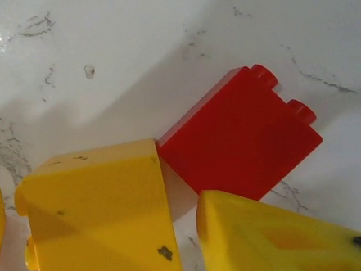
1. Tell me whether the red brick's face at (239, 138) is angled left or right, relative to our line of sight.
right
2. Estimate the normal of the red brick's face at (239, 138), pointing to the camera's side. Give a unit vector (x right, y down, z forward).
[0.11, 0.13, -0.99]
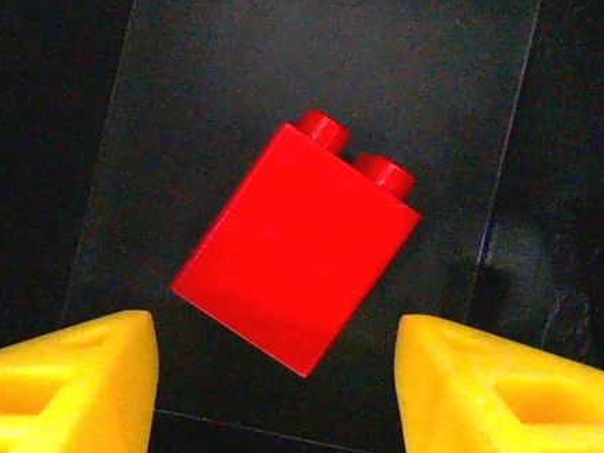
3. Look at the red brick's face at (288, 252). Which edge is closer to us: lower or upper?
upper
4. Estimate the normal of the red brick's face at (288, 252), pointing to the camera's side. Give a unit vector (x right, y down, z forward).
[0.08, 0.14, -0.99]
